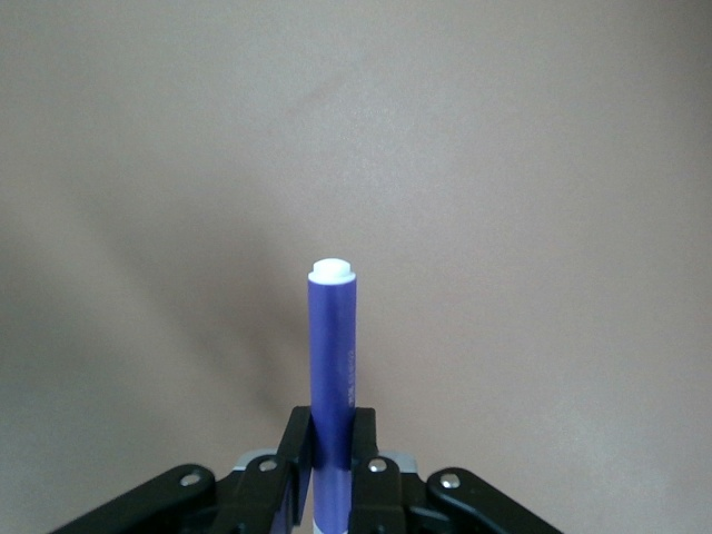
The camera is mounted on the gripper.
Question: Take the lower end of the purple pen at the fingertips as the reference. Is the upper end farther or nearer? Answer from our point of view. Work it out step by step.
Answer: Ends: upper [330, 258]; lower [336, 533]
Axis, lower to upper (right, down, forward): [0.00, -0.97, -0.26]
Result: nearer

